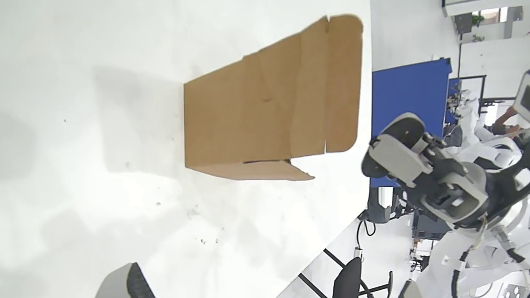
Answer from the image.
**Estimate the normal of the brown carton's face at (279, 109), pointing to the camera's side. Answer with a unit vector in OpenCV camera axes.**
x=-0.60, y=-0.19, z=-0.78

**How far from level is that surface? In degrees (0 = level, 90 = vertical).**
89°

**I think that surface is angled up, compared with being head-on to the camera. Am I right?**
yes

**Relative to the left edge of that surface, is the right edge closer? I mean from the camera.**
yes

